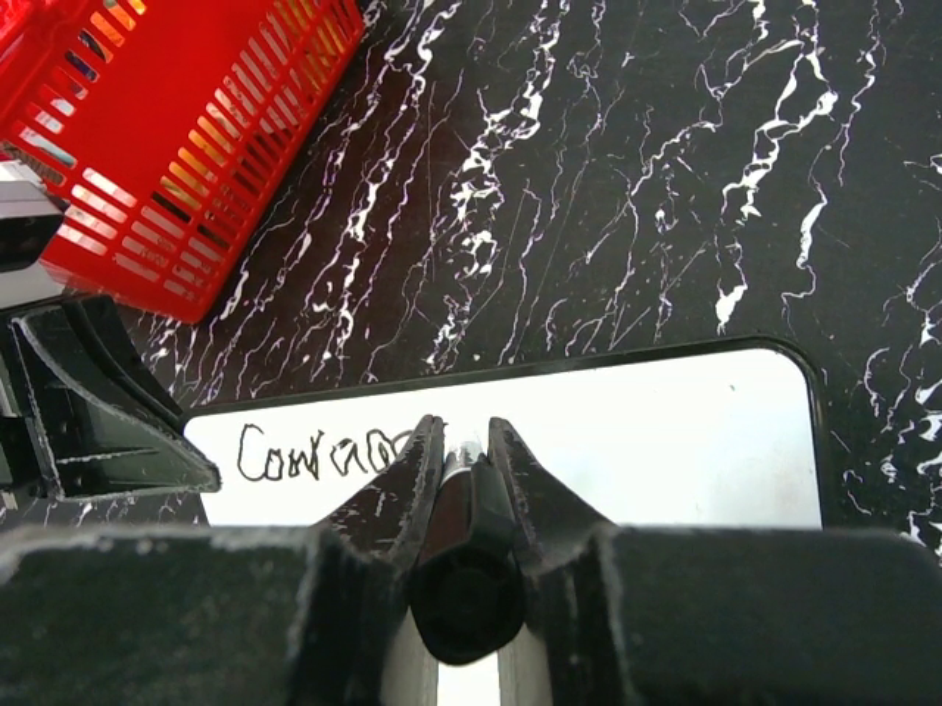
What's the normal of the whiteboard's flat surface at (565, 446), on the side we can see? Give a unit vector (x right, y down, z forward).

x=-0.34, y=0.19, z=-0.92

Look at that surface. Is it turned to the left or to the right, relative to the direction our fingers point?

To the left.

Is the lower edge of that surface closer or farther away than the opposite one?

Farther away.

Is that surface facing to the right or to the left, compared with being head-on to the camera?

To the left.

